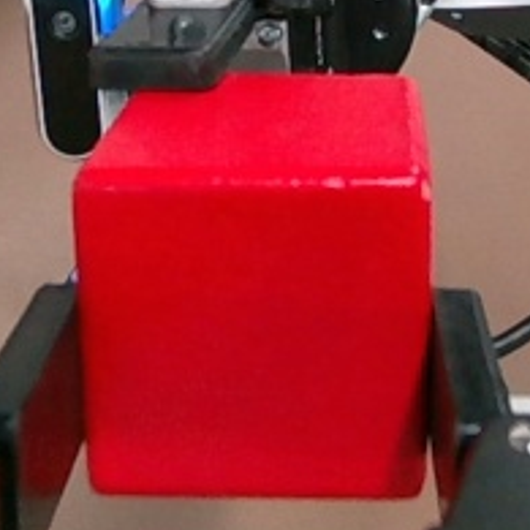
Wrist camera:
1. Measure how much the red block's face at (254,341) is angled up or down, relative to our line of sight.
25° down
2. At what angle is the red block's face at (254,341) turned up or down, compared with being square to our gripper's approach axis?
1° up
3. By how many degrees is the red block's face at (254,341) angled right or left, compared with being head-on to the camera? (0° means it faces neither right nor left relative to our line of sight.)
5° left
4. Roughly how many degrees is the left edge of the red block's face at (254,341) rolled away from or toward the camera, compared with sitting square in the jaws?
1° away from the camera
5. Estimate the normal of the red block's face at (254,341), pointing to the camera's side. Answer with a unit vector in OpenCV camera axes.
(-0.07, 0.35, -0.93)
